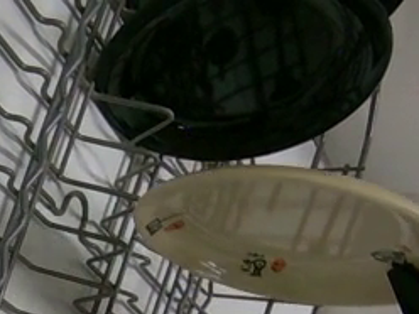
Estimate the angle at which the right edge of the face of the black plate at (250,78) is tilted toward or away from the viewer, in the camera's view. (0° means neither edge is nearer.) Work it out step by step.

Normal (right, down, forward): x=0.04, y=0.70, z=-0.72
Result: 6 degrees away

